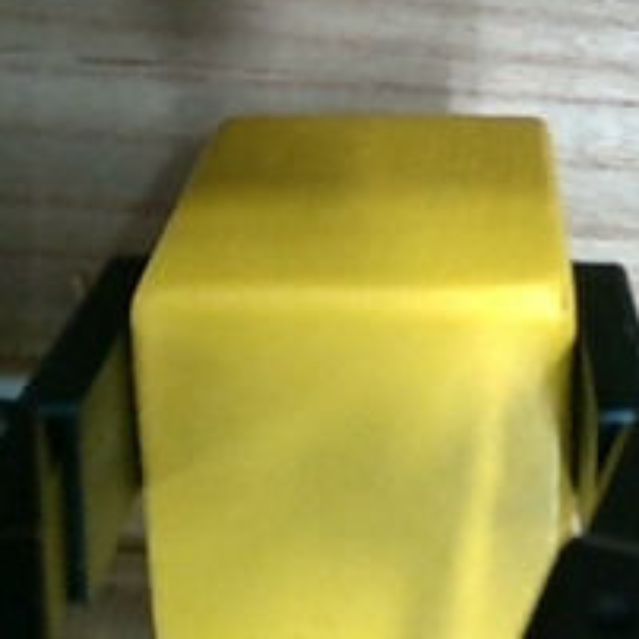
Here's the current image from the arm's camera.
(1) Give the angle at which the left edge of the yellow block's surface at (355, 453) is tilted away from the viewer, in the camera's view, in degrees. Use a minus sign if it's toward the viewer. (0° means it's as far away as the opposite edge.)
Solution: 4
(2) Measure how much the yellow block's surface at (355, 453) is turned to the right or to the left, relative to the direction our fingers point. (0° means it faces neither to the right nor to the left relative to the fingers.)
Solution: 0 degrees.
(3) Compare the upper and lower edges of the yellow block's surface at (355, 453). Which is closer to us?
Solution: Upper.
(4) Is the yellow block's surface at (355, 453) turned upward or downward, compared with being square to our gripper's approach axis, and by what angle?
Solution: Down by 2 degrees.
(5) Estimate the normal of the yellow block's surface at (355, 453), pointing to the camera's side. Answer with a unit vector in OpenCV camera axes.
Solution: (-0.09, 0.47, -0.88)
